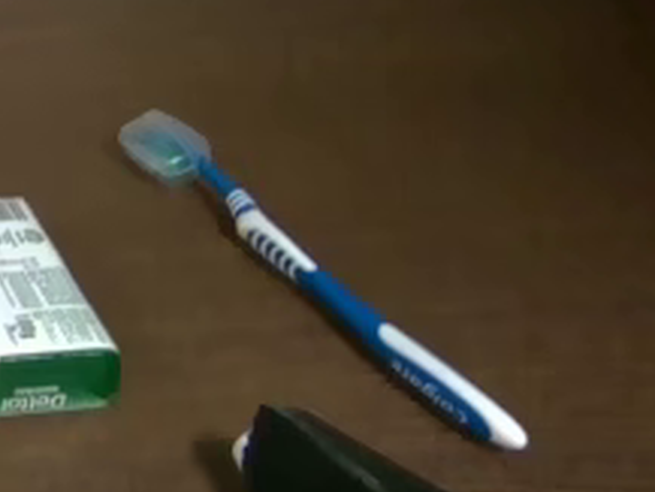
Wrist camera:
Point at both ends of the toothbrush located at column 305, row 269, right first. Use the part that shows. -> column 512, row 456 and column 137, row 115
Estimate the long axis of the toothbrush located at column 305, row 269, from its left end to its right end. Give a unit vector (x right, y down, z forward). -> x=0.58, y=0.57, z=-0.58
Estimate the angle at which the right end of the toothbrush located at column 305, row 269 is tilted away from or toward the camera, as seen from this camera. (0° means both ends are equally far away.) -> toward by 37°
